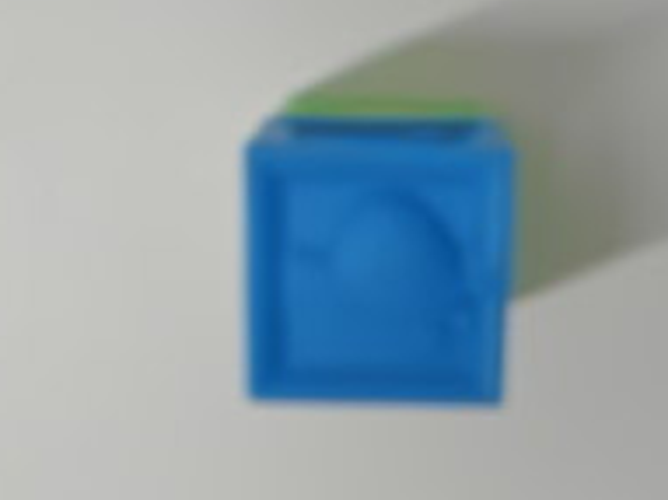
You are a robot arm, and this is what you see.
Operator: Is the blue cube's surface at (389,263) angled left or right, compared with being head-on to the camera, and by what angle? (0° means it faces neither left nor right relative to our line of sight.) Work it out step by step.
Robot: Normal (right, down, forward): (-0.05, 0.15, -0.99)
Result: left by 1 deg
